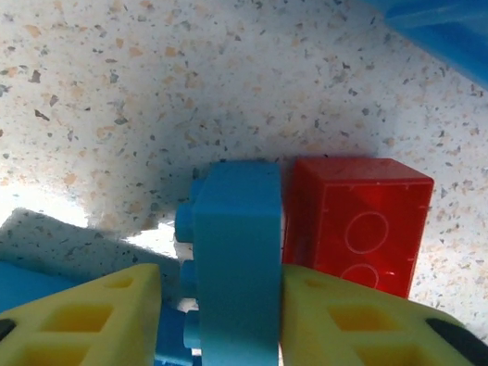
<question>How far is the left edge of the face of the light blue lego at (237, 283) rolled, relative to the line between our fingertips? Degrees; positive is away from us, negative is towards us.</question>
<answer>3</answer>
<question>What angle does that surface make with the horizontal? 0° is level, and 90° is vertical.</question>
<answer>12 deg</answer>
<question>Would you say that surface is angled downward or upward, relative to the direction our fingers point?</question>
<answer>Up</answer>
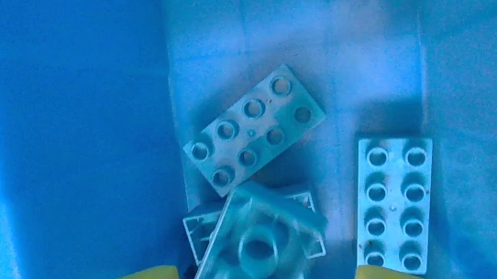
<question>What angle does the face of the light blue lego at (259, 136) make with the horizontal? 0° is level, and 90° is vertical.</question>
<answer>3 deg</answer>
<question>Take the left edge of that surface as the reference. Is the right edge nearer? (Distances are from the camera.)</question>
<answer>Yep</answer>
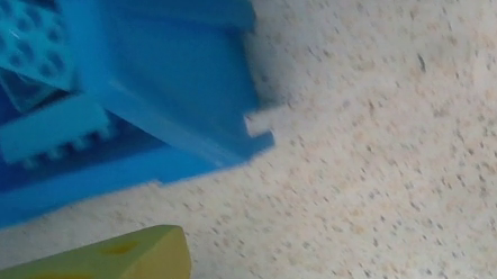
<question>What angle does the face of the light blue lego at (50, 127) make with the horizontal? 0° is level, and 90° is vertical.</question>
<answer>1 deg</answer>
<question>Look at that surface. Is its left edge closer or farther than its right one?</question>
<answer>Farther</answer>
